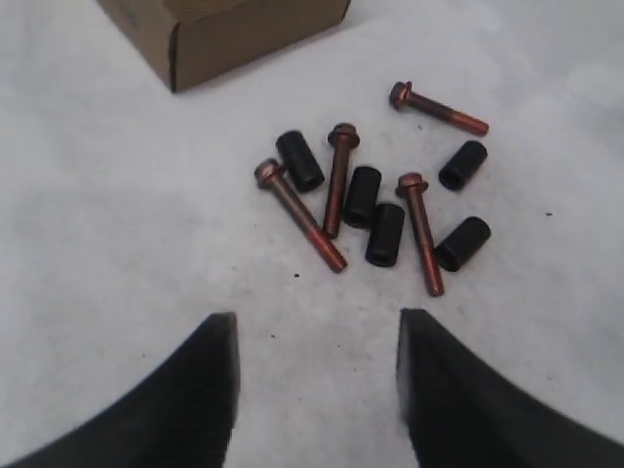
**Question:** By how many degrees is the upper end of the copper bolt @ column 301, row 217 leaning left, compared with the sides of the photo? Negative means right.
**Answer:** 38

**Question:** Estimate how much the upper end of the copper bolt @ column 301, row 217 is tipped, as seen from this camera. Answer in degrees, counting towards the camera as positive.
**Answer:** -11

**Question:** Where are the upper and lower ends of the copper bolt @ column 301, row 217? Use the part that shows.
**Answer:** column 260, row 164 and column 342, row 270

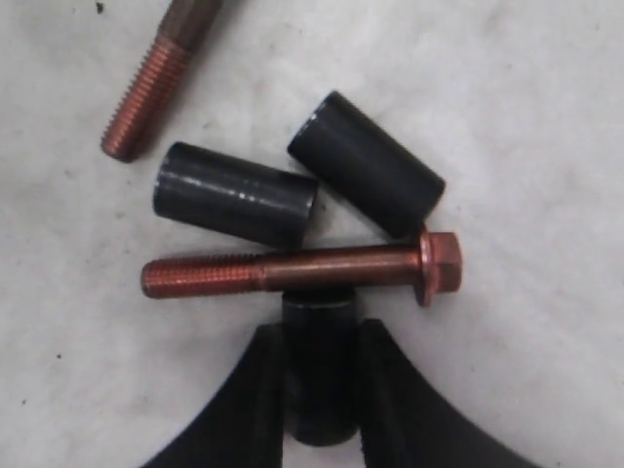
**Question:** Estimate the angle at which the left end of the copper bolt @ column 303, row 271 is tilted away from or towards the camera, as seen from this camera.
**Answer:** 6 degrees away.

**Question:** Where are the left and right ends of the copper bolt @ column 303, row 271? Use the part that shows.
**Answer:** column 141, row 281 and column 462, row 262

